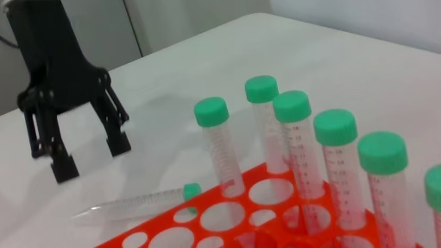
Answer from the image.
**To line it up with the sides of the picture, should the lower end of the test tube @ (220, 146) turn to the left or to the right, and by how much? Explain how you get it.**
Ends: lower (235, 196); upper (207, 98)
Result: turn it 16° left

